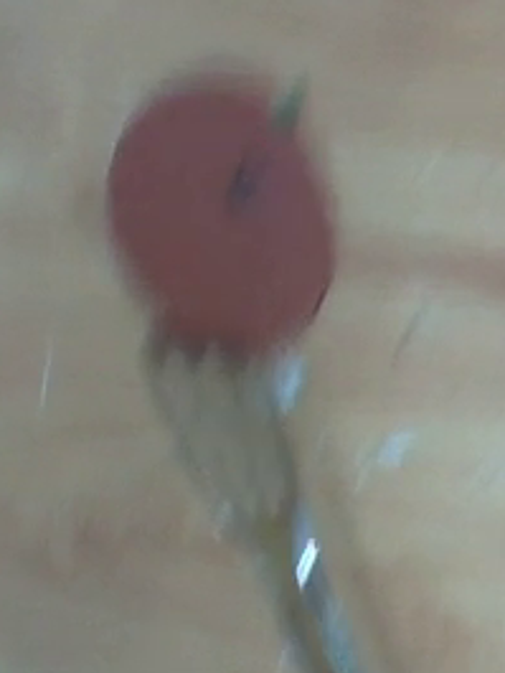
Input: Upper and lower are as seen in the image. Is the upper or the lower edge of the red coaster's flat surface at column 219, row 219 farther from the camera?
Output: Upper.
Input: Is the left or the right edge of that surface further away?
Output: Left.
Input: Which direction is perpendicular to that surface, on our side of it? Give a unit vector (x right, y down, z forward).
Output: [-0.68, -0.09, -0.73]
